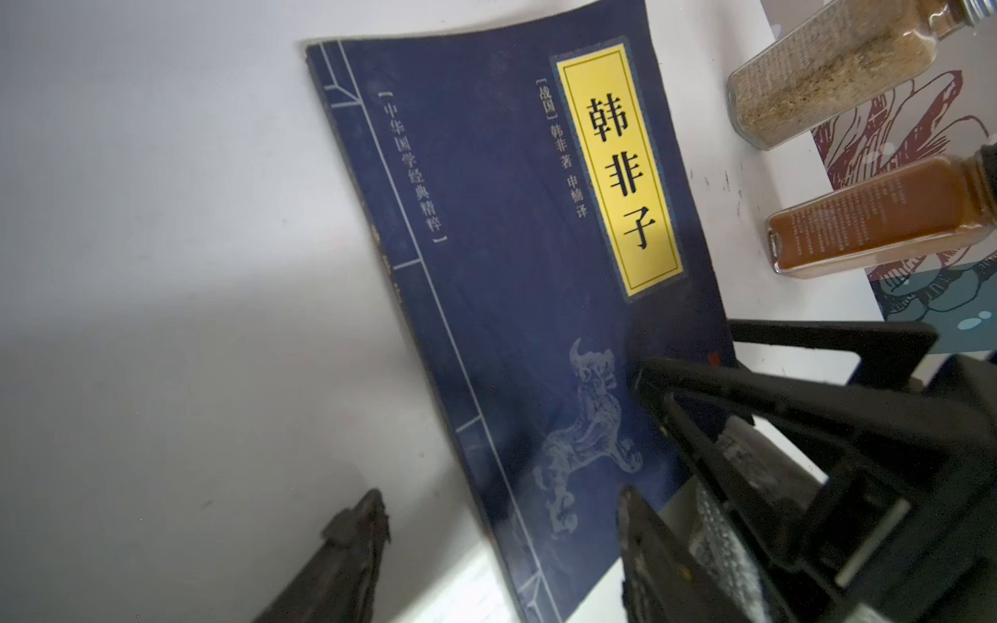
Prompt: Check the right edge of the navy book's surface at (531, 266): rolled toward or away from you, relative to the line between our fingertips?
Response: away from me

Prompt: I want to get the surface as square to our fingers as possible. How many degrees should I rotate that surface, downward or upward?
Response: turn it downward by 32°

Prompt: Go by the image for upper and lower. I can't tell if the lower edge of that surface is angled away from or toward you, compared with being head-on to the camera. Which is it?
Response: toward me

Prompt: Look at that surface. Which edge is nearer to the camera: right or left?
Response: the left edge

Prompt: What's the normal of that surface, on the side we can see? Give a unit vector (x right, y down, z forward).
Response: [0.40, -0.08, -0.91]

